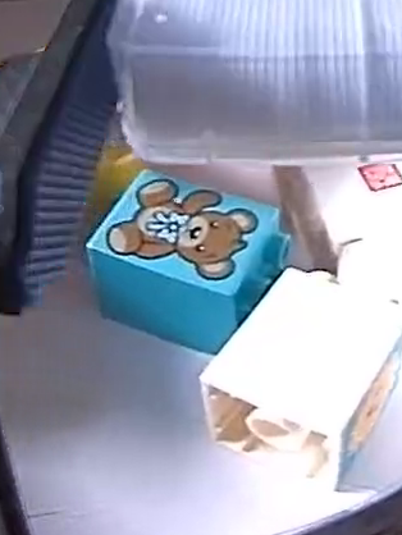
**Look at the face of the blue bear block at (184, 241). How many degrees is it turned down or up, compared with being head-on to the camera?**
40 degrees up.

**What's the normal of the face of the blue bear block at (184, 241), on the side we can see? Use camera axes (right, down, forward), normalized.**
x=-0.02, y=-0.61, z=-0.79

